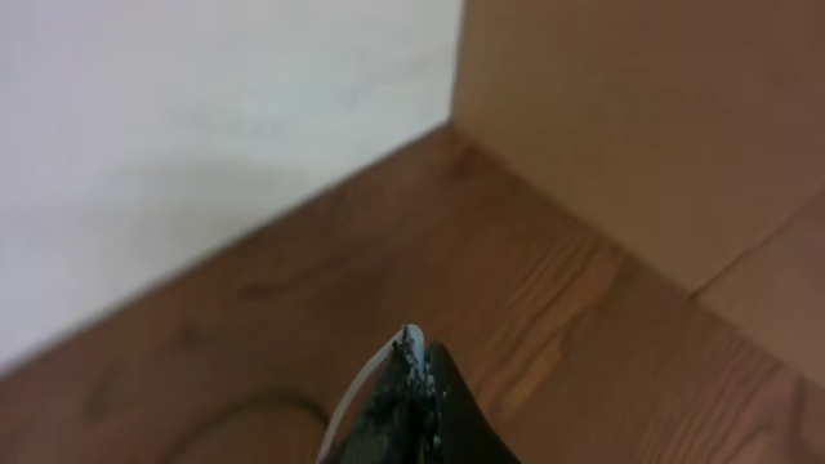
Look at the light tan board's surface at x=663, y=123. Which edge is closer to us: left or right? right
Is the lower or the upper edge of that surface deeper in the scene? lower
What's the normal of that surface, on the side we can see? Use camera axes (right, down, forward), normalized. (-0.72, 0.50, -0.48)
